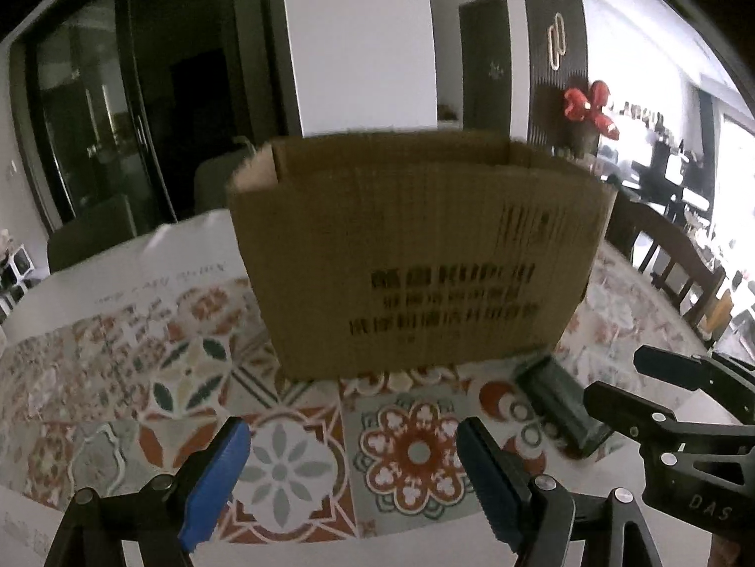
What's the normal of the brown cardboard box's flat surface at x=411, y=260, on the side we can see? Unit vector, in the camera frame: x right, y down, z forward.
x=0.13, y=0.59, z=-0.80

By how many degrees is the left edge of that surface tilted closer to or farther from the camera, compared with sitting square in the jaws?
closer to the camera by 4 deg

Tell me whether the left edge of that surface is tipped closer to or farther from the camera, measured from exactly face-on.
closer to the camera

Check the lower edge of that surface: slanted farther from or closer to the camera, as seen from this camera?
farther from the camera

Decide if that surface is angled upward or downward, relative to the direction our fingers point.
downward

